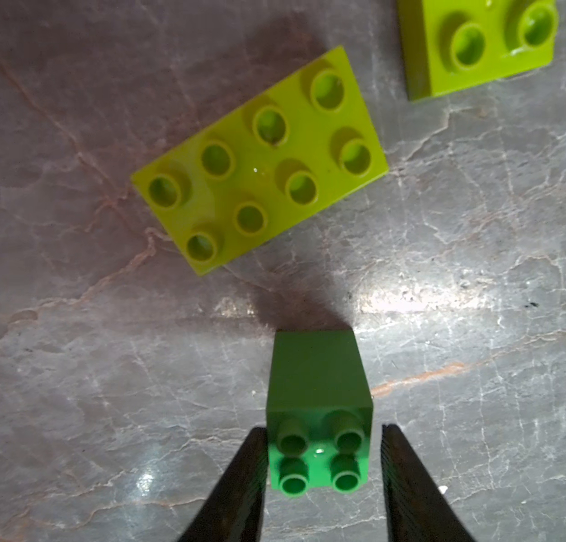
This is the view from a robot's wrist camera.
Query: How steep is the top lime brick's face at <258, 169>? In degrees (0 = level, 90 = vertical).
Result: 1°
